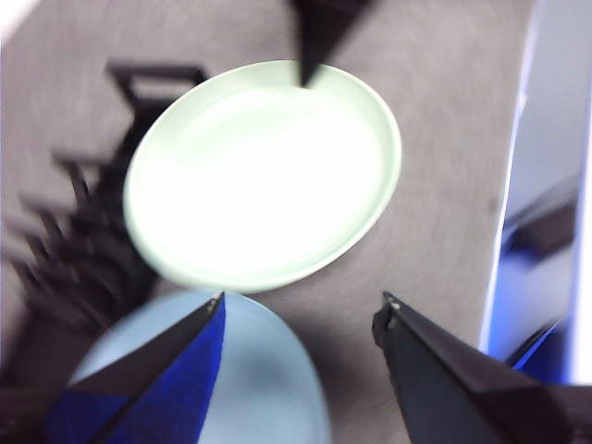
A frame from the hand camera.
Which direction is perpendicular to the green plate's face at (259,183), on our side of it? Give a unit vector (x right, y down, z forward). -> x=0.02, y=-0.26, z=-0.97
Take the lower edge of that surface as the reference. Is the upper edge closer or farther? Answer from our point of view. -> farther
